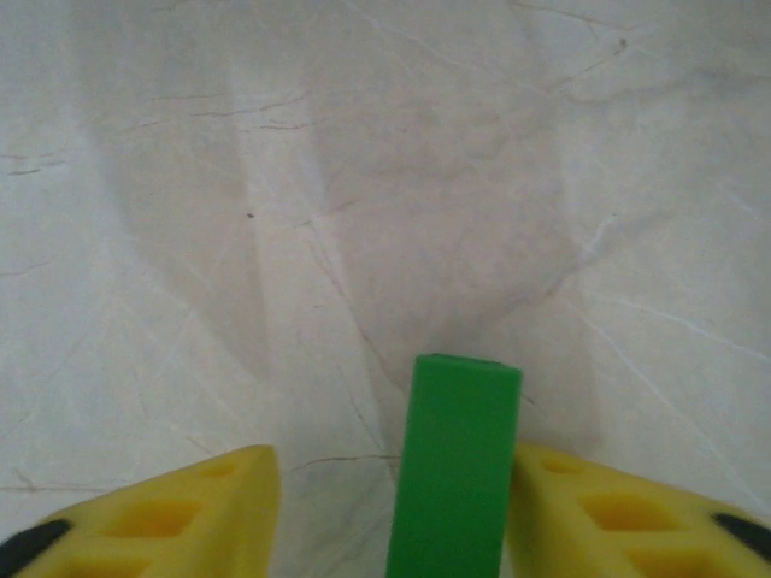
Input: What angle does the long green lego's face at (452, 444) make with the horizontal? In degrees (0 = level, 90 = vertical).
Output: 6°.
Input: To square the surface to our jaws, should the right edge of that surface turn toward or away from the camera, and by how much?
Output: Turn it 5° away from the camera.
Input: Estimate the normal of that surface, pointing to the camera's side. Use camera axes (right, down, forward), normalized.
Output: x=-0.09, y=-0.19, z=-0.98
